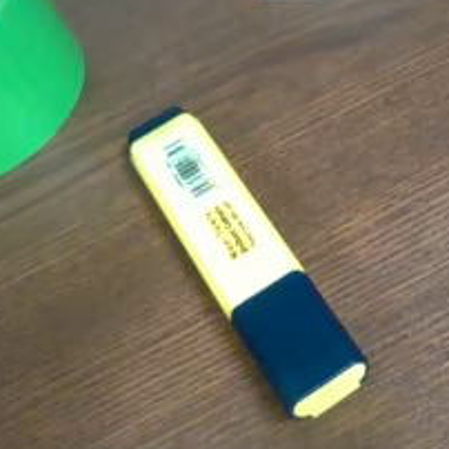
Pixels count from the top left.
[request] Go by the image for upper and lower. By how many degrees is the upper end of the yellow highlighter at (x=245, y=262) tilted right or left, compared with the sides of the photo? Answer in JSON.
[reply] {"direction": "left", "degrees": 32}
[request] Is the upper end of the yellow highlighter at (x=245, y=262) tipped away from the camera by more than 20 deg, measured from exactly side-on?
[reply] yes
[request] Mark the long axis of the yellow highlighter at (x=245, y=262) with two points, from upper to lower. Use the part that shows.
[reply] (x=154, y=119) and (x=335, y=404)
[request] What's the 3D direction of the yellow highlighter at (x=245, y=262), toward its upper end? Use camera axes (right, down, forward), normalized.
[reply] x=-0.43, y=-0.68, z=0.60
